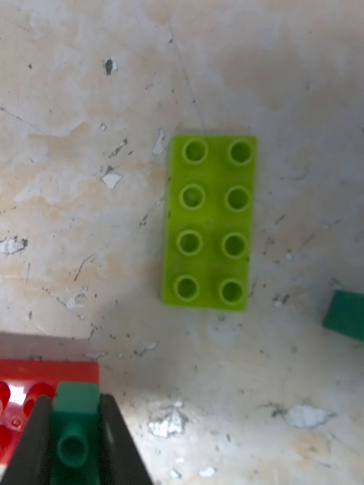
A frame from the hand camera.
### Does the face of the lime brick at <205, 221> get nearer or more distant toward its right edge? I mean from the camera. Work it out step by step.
Normal (right, down, forward): [0.22, -0.01, -0.98]
Result: More distant

